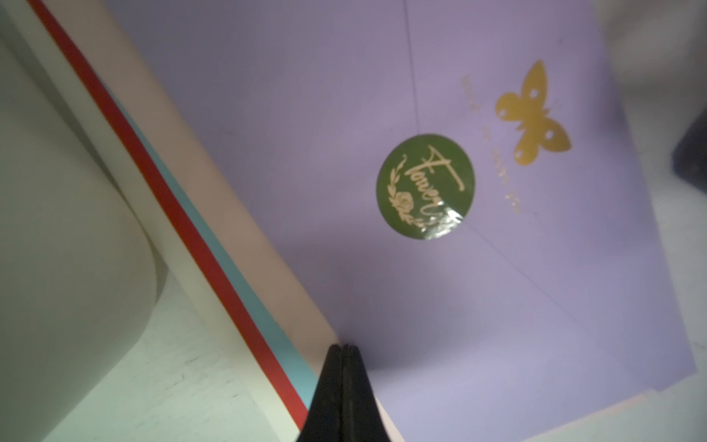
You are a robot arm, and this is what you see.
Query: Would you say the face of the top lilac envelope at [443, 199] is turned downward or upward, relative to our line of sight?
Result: down
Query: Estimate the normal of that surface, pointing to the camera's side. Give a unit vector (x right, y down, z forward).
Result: x=-0.09, y=0.28, z=-0.95
